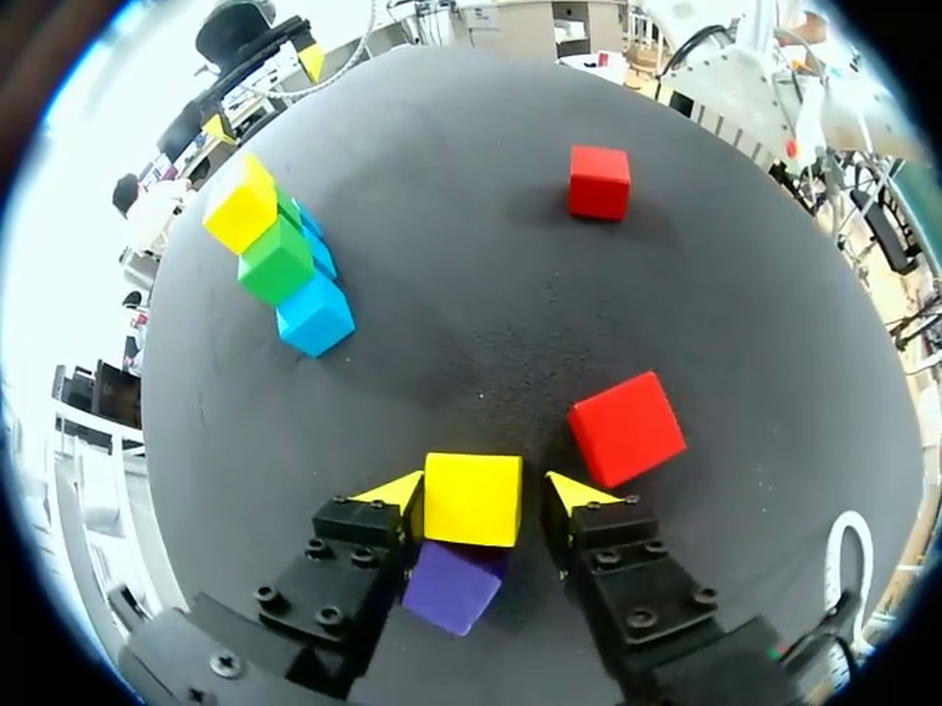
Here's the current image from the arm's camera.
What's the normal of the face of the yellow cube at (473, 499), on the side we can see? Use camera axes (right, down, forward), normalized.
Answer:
(-0.22, -0.33, -0.92)
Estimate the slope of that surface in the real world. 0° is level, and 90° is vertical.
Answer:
0°
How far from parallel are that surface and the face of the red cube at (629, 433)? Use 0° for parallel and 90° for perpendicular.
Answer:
0°
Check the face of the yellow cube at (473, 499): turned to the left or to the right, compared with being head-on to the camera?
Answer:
left
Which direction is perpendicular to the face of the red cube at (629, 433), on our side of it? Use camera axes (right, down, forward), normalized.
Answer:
(-0.22, -0.33, -0.92)
